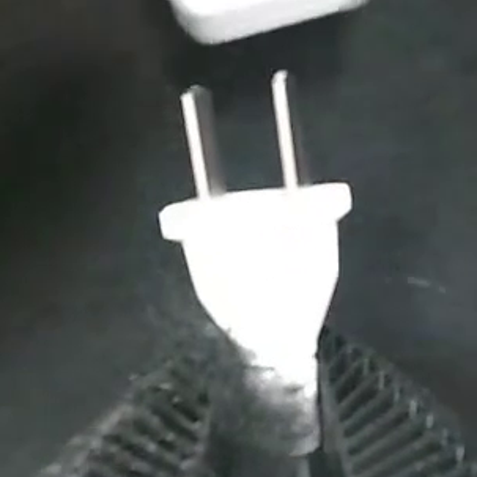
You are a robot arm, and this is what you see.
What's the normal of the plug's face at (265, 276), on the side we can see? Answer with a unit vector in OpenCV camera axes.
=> [-0.09, 0.26, -0.96]
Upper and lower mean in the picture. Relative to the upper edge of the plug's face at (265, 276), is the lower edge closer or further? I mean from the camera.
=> further
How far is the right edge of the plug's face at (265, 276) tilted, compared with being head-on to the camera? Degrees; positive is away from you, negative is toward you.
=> -3
